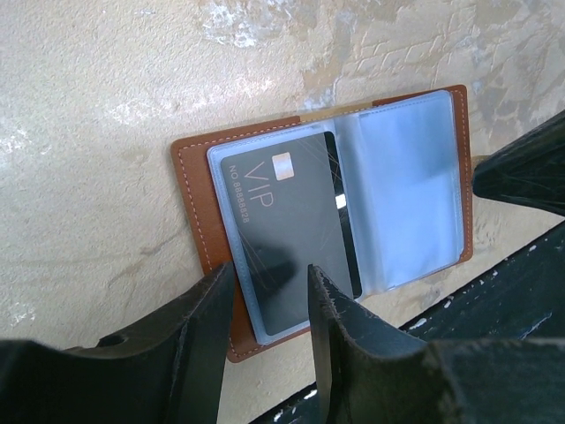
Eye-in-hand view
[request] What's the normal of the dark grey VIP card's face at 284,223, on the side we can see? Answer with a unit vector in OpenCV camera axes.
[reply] [0.37, 0.14, -0.92]
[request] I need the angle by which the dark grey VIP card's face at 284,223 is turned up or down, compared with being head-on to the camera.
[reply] 11° down
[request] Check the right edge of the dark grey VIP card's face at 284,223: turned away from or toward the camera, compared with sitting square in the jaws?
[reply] away from the camera
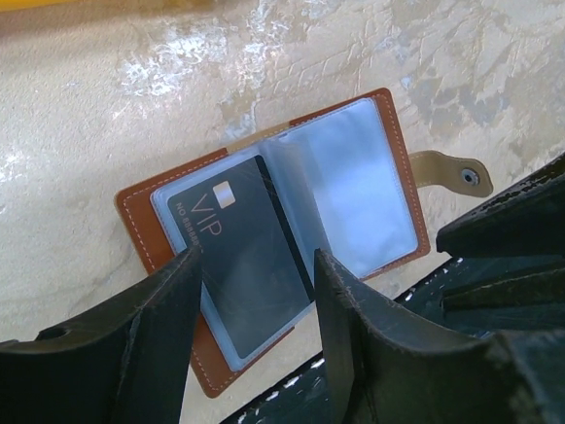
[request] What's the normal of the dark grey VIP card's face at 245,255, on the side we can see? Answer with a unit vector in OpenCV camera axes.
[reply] [0.59, 0.00, -0.81]
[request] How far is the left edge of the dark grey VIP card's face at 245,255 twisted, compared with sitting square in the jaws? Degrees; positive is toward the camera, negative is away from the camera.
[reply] 35
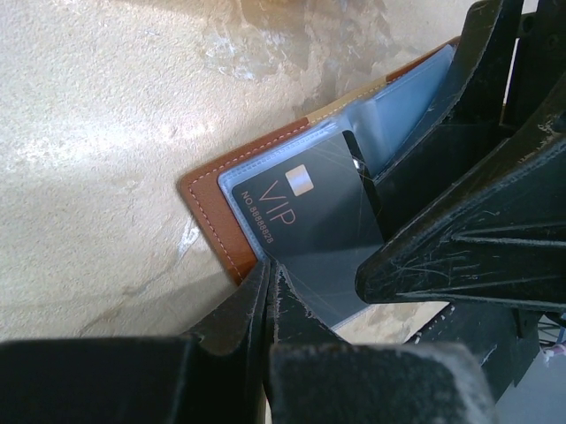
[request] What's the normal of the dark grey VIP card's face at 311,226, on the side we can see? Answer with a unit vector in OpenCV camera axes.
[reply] [0.23, 0.26, -0.94]
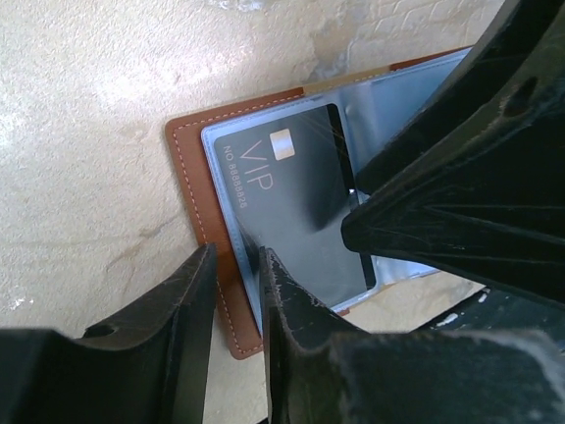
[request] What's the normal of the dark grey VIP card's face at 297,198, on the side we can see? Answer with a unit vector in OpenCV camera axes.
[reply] [0.33, 0.18, -0.93]
